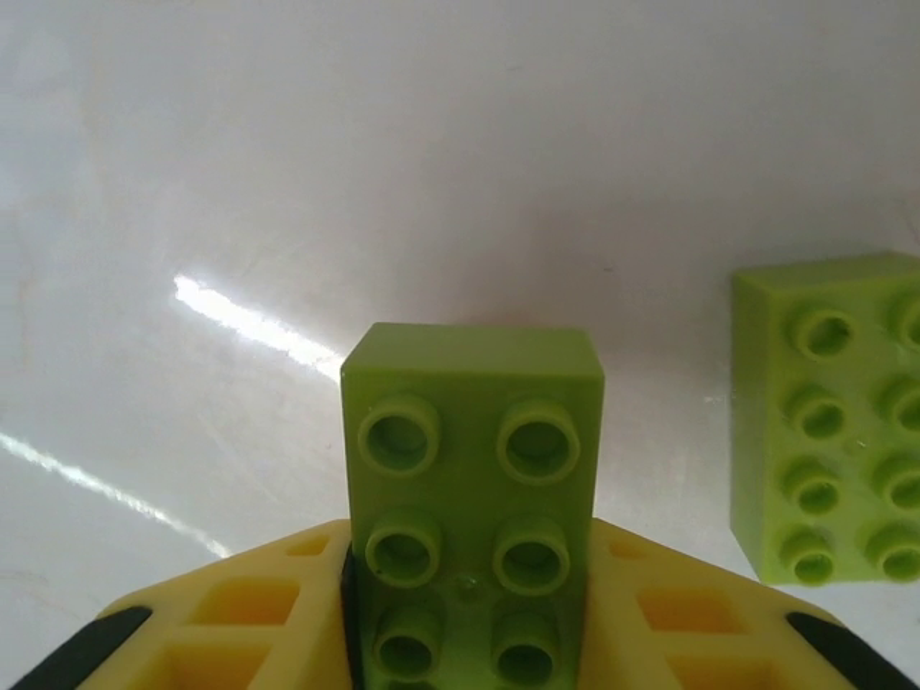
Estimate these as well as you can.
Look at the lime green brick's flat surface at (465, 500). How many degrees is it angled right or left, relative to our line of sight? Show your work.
Normal (right, down, forward): [-0.07, 0.24, -0.97]
Result: 4 degrees left
